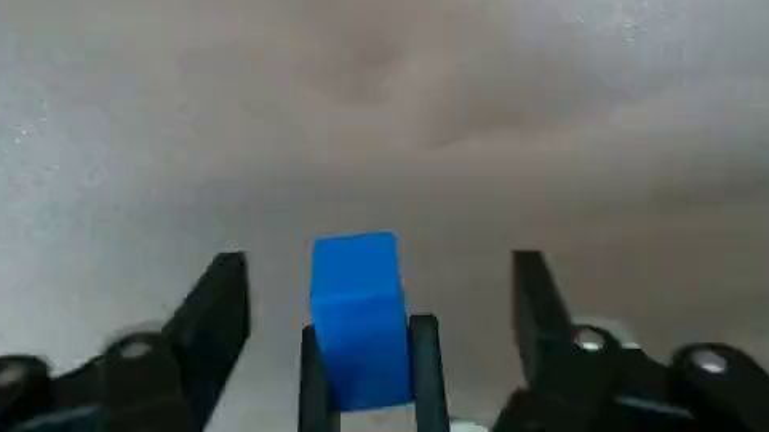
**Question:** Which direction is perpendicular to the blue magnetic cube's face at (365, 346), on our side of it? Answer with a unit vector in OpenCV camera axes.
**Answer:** [0.11, 0.52, -0.85]

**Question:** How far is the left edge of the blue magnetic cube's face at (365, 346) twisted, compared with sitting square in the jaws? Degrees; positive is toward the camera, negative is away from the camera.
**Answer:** 9

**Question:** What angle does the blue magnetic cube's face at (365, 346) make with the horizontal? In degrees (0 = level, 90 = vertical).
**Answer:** 10°.

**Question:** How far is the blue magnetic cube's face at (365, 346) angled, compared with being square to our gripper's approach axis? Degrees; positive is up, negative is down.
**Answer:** -10

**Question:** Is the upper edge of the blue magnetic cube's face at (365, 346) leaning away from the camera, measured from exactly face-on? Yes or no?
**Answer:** No.

